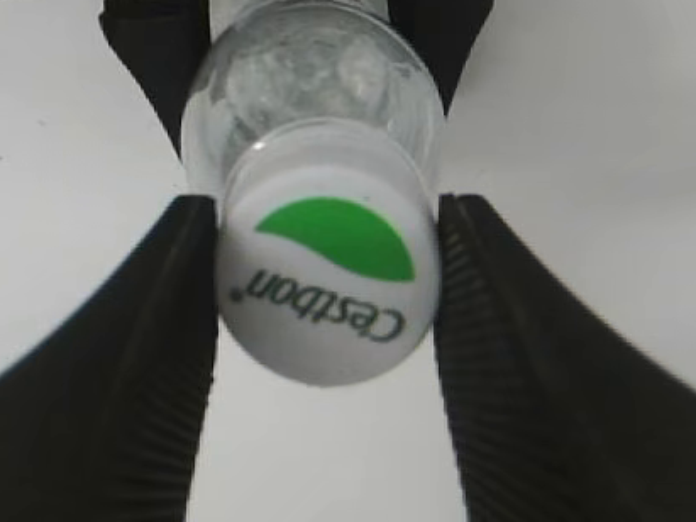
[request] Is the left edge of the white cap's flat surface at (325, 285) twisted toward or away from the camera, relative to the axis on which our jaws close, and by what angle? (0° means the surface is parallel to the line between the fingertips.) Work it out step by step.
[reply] Normal (right, down, forward): x=0.02, y=0.39, z=-0.92
Line between the fingertips: x=1.00, y=-0.01, z=0.04
Result: 1° away
